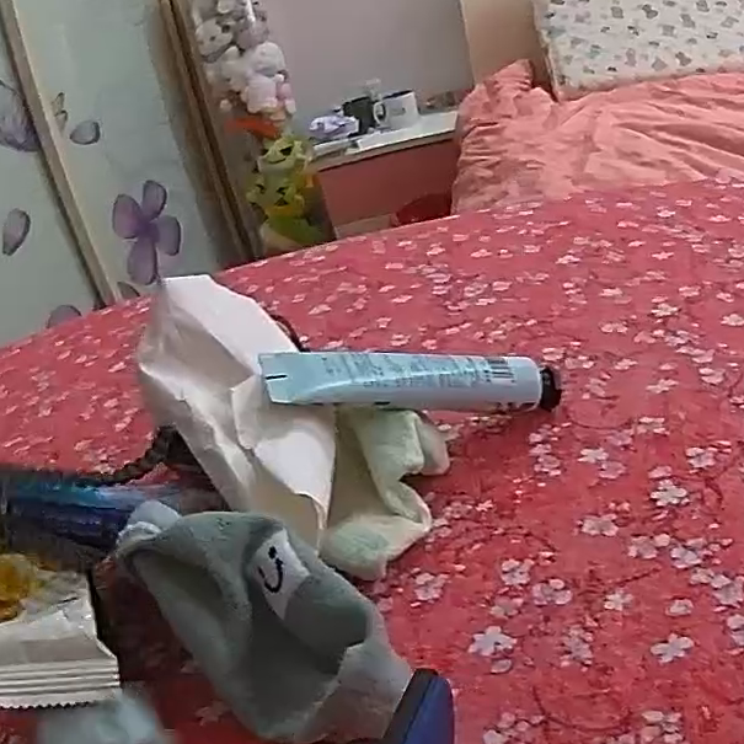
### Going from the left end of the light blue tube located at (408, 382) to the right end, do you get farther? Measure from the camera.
yes

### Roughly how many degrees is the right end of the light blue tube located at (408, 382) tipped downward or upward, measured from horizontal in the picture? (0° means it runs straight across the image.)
2° downward

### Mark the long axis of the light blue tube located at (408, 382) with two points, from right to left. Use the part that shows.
(560, 389) and (256, 378)

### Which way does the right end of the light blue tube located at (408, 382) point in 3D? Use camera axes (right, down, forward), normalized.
[0.97, 0.04, 0.26]

